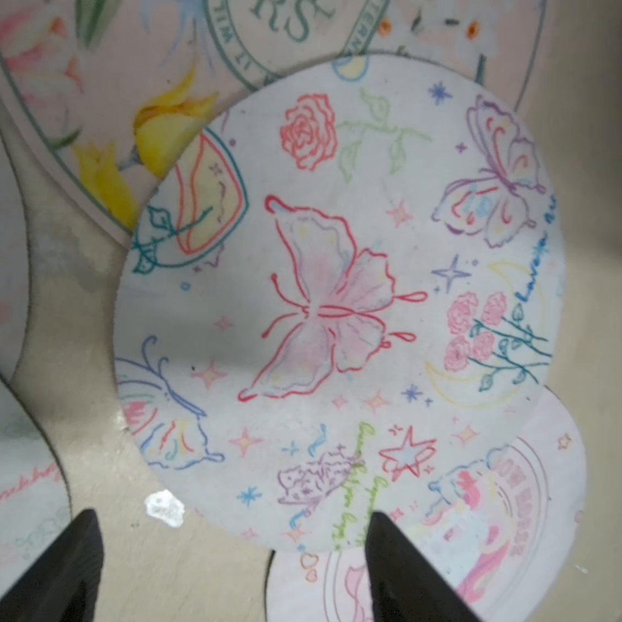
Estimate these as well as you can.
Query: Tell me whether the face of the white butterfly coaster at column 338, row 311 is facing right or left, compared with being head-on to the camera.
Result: right
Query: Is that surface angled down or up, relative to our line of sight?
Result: down
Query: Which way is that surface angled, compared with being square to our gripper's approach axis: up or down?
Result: up
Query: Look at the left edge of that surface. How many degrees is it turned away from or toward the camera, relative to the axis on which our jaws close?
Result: toward by 15 degrees
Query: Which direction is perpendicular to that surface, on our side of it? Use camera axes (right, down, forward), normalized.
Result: [0.40, 0.23, -0.89]
